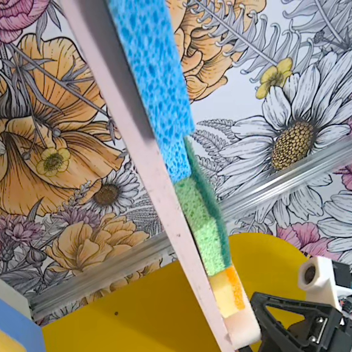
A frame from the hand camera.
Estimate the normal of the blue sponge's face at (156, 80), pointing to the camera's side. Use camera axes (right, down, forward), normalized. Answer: x=0.40, y=0.69, z=-0.61
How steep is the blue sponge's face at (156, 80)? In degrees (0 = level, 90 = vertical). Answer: 87°
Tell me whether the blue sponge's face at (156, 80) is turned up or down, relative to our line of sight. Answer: down
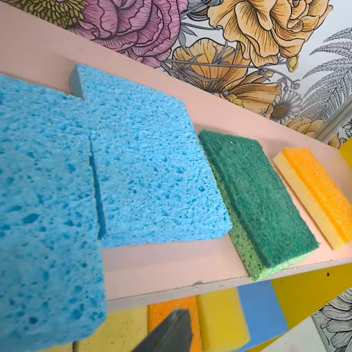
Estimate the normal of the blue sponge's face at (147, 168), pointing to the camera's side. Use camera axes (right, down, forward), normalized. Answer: x=0.45, y=-0.61, z=-0.65
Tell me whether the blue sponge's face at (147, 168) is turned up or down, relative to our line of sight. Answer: up
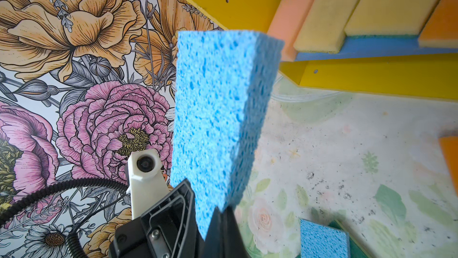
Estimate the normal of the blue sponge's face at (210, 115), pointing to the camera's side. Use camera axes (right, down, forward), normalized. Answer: x=-0.75, y=0.13, z=-0.65
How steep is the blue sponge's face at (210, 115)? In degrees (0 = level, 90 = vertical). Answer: 22°
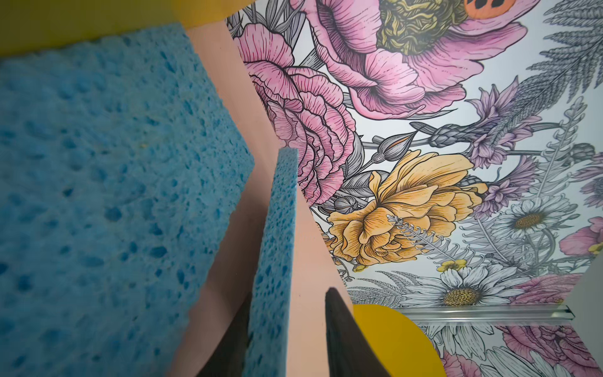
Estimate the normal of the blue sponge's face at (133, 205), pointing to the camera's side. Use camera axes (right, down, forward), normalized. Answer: x=0.94, y=-0.20, z=-0.29
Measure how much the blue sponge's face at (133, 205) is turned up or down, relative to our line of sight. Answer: 10° up
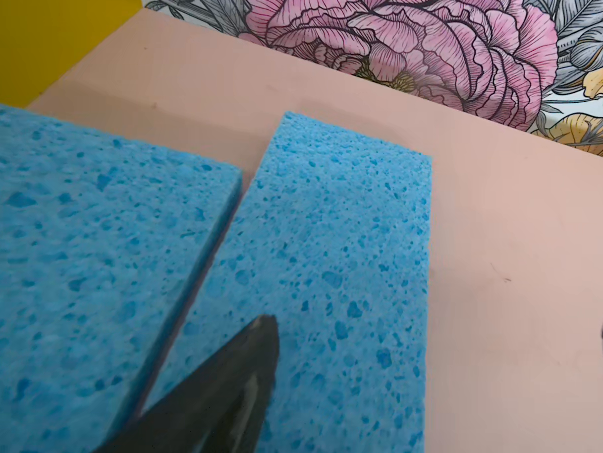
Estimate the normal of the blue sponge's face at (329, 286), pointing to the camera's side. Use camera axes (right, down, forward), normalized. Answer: x=0.08, y=-0.47, z=-0.88
